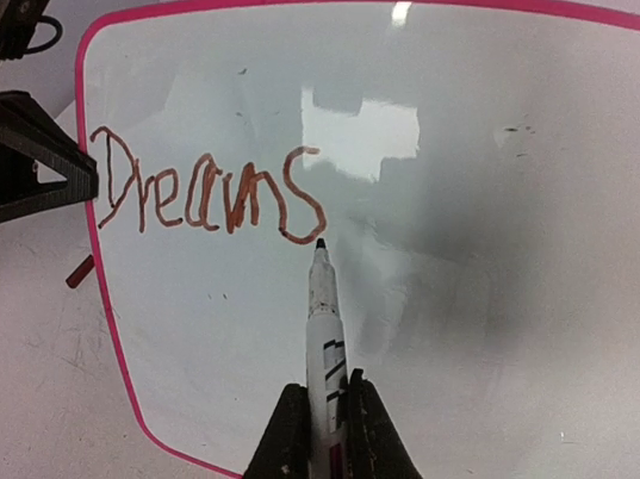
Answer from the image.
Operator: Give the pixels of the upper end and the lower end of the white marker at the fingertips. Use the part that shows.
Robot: (323, 238) and (329, 478)
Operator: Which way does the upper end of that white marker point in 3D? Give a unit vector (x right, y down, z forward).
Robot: x=-0.01, y=-0.57, z=0.82
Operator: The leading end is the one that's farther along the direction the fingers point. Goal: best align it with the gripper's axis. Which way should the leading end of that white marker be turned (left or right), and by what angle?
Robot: turn it 1 degree right
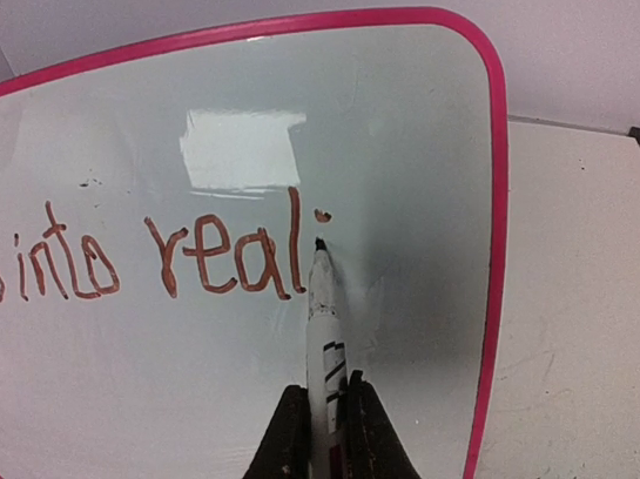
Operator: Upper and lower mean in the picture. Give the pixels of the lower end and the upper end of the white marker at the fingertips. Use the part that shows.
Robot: (328, 478) and (322, 238)
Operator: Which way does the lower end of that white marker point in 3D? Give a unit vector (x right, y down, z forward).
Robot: x=0.01, y=0.47, z=-0.88
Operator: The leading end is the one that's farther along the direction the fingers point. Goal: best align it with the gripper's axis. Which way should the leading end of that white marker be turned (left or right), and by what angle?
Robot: turn it 1 degree right
